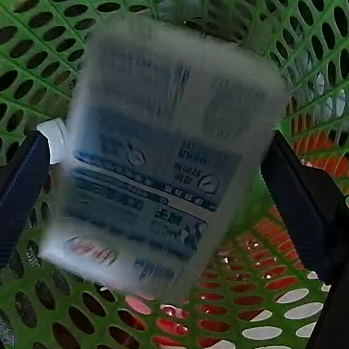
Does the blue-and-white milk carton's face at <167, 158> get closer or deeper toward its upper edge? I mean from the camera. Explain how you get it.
Normal (right, down, forward): [-0.17, 0.23, -0.96]
Result: Closer.
